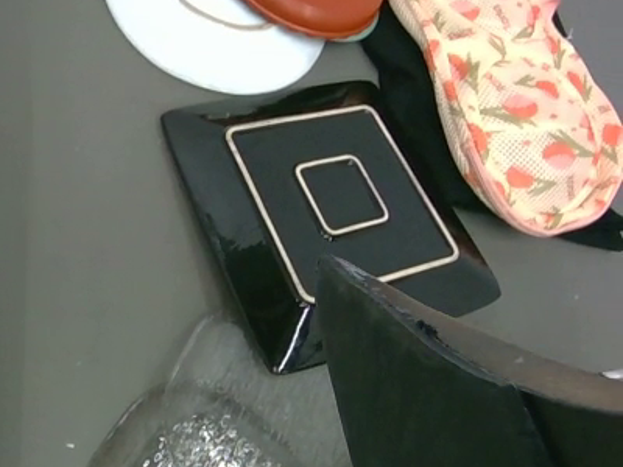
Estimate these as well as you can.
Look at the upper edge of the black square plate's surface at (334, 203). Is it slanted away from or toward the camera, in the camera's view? away
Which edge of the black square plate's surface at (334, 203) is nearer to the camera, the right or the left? left
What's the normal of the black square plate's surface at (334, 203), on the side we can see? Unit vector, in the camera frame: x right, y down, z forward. (0.44, -0.41, -0.80)
